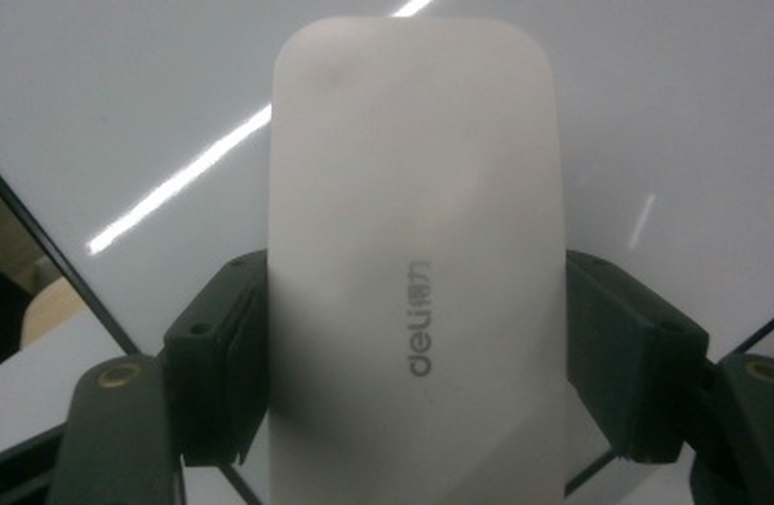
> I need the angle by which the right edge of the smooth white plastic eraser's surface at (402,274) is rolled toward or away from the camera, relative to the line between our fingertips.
1 degree away
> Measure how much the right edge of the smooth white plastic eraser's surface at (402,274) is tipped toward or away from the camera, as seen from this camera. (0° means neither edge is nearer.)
5 degrees away
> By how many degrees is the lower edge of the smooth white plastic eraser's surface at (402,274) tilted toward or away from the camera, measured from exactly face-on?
1 degree toward
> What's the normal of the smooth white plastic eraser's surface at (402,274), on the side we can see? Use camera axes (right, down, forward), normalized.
[0.06, -0.06, -1.00]
